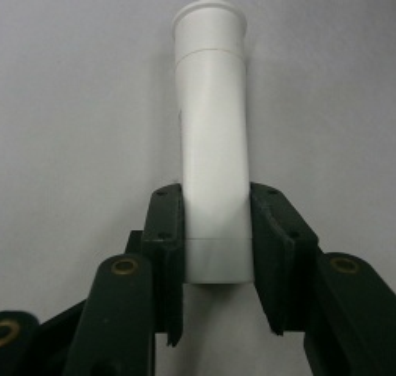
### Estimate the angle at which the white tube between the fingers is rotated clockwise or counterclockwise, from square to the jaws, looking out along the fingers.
Counterclockwise by 3 degrees

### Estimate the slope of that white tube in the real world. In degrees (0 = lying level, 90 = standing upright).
4 degrees

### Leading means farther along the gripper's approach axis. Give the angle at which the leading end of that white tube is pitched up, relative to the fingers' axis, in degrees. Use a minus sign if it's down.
58

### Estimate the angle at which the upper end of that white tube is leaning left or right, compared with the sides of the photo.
Left by 4 degrees

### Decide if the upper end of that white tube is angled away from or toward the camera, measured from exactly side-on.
Away from the camera

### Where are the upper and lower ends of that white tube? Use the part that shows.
(203,1) and (223,283)

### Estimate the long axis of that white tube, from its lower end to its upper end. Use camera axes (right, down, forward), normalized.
(-0.05, -0.97, 0.25)

